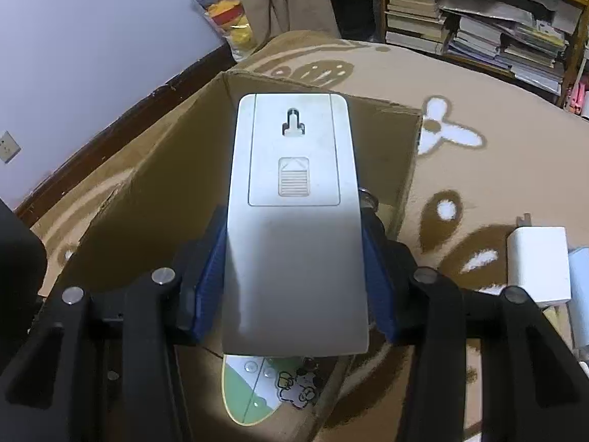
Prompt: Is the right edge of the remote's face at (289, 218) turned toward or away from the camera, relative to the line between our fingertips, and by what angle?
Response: Toward the camera by 3 degrees.

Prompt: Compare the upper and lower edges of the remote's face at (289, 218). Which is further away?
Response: The upper edge.

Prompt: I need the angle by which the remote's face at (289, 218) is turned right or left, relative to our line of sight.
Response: Left by 3 degrees.

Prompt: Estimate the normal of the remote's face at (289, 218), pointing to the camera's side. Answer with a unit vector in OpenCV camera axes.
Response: (-0.04, -0.25, -0.97)

